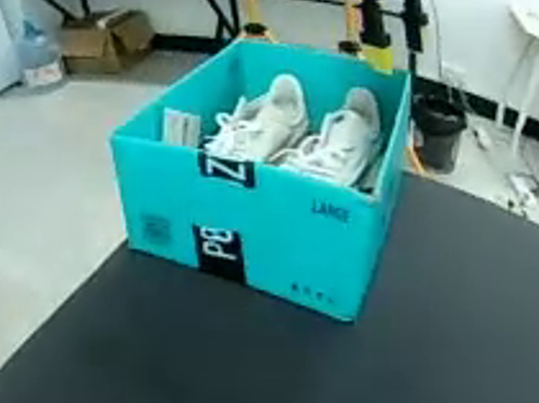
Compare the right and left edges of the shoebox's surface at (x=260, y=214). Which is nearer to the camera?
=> The right edge.
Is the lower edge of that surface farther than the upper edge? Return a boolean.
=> True
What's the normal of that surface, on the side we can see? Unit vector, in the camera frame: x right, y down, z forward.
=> x=-0.34, y=0.50, z=-0.80
